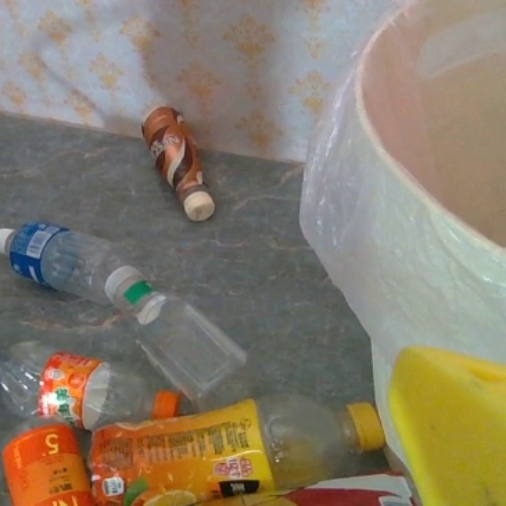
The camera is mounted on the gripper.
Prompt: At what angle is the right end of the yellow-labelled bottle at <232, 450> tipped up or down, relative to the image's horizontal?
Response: 8° up

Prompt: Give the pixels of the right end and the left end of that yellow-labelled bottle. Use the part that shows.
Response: <382, 428> and <90, 471>

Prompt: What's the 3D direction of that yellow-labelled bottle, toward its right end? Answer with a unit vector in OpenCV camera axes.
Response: (0.97, -0.18, 0.15)

